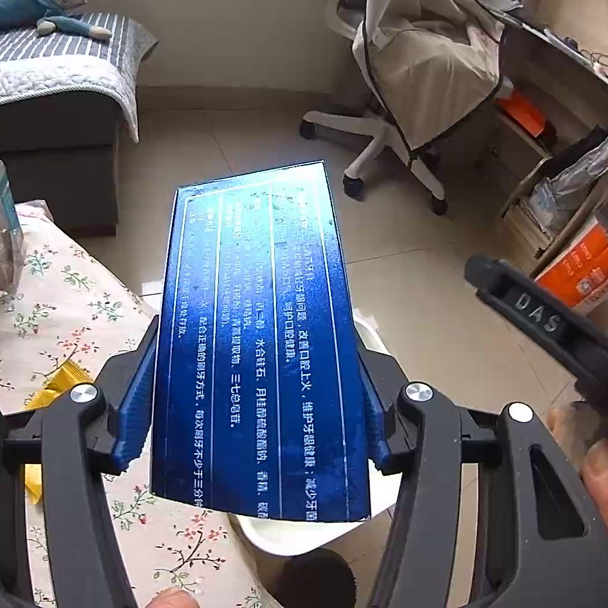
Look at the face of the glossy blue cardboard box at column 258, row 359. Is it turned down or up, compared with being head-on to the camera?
Up
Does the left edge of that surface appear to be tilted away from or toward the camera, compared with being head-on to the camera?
Away
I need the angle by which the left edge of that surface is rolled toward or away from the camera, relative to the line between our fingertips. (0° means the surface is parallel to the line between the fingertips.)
Away by 17 degrees
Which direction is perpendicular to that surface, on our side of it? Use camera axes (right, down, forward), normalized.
[-0.16, -0.43, -0.89]
